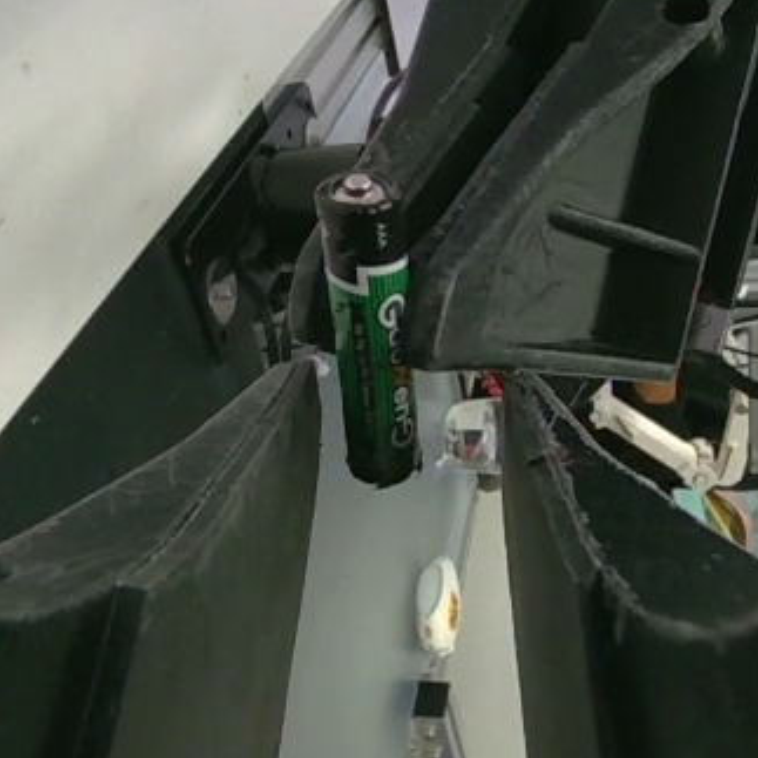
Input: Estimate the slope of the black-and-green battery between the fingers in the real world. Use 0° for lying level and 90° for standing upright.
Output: 6°
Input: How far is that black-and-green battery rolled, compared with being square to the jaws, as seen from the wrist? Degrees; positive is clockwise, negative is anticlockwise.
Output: -3
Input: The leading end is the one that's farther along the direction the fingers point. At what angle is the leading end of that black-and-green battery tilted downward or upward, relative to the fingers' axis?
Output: up by 65°
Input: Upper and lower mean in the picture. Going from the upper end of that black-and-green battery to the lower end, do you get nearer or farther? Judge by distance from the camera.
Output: farther
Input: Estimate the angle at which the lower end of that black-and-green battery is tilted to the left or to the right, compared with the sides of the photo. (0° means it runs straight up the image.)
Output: right by 5°
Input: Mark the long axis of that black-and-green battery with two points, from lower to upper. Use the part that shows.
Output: [386, 487] and [359, 172]
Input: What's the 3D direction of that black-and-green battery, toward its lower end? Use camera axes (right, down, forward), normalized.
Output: (0.07, 0.85, 0.52)
